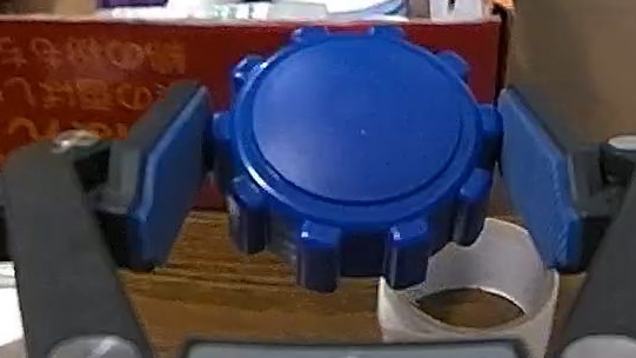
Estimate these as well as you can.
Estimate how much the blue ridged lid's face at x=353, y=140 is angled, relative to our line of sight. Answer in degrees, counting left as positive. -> -3
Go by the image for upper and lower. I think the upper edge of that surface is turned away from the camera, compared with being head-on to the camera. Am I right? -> yes
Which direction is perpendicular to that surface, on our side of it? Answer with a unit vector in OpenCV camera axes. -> x=0.01, y=-0.58, z=-0.82
